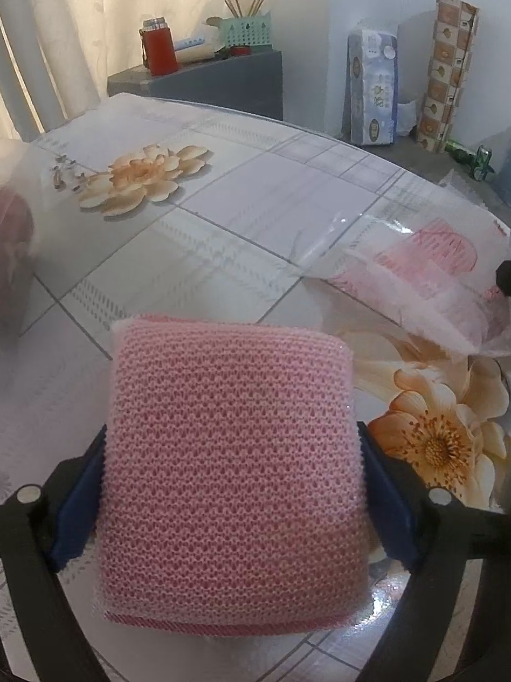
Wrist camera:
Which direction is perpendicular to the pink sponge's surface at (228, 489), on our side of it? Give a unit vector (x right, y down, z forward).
(0.07, -0.41, -0.91)
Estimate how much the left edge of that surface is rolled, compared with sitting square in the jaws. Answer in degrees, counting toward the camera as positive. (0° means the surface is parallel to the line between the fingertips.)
-1
